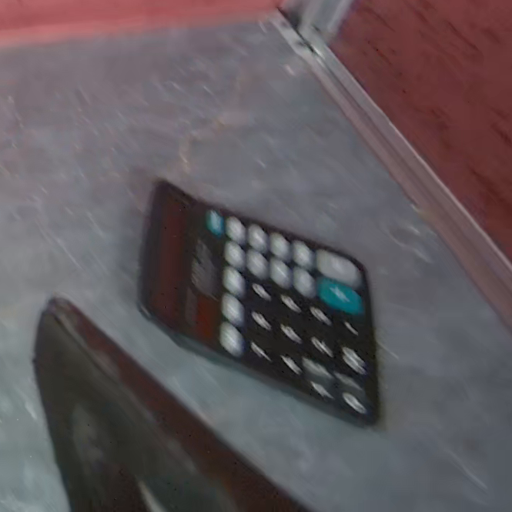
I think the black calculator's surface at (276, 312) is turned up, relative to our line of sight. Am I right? yep
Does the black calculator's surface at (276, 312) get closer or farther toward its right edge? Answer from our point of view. farther
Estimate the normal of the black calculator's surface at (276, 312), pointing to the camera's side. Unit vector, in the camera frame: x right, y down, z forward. (0.42, -0.42, -0.80)
